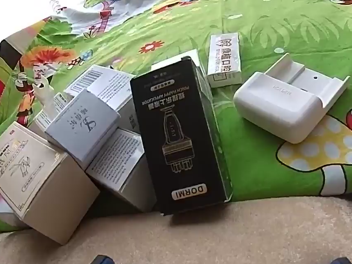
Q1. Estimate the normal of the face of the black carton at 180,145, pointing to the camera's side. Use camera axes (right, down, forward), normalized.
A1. x=-0.30, y=-0.09, z=-0.95

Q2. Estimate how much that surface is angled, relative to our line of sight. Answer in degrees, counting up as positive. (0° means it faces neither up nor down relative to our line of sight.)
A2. 2

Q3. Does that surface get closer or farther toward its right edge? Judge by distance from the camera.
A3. Closer

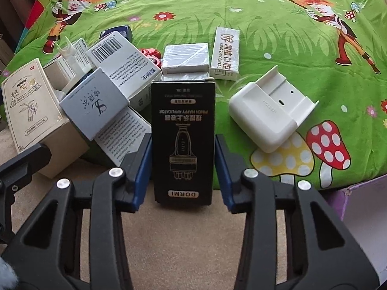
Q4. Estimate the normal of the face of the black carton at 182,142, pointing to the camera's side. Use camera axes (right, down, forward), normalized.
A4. x=-0.06, y=0.26, z=-0.96

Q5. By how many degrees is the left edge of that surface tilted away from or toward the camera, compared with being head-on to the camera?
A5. 7° away

